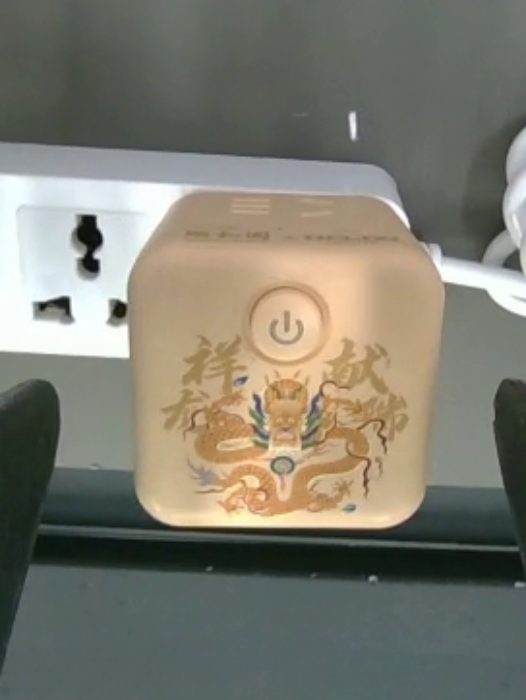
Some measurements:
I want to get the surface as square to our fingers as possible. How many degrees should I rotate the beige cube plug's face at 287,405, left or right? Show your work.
Normal (right, down, forward): [-0.03, 0.37, -0.93]
Fingers: [0.02, -0.81, 0.58]
Result: 0°.
